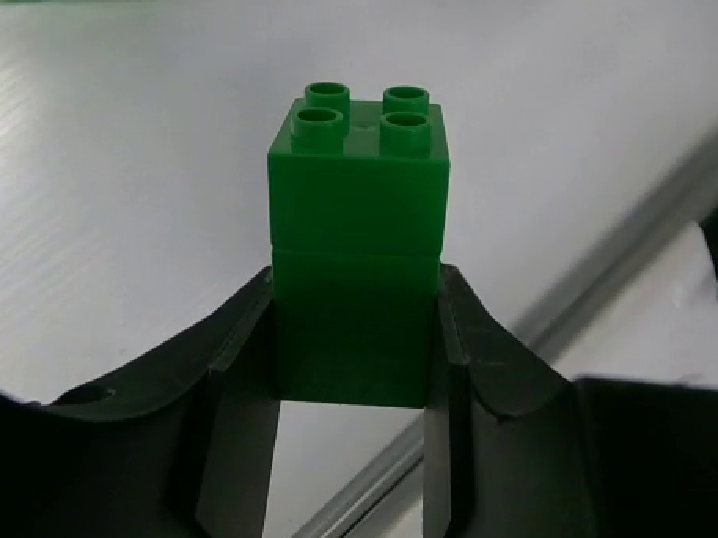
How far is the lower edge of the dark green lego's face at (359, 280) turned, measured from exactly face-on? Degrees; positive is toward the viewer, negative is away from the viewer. -34
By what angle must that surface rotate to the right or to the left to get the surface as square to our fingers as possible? turn it to the right by 2°
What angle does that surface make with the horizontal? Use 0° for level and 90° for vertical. 32°
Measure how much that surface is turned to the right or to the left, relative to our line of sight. to the left by 3°
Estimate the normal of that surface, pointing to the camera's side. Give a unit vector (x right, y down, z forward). (-0.05, 0.54, -0.84)
